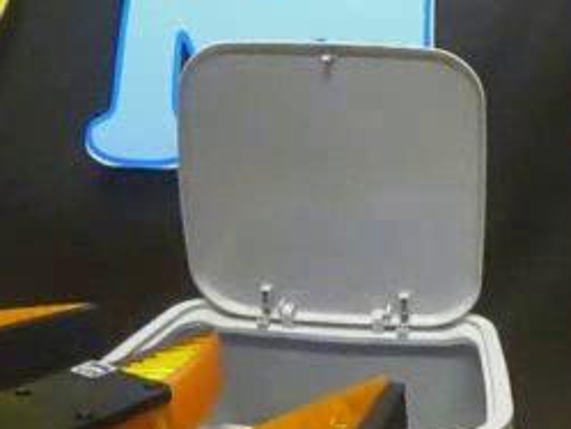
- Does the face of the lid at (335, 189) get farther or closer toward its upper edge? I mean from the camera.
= Closer.
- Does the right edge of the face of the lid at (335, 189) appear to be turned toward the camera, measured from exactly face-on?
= Yep.
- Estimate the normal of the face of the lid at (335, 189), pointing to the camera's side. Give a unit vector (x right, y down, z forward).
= [-0.21, 0.27, -0.94]
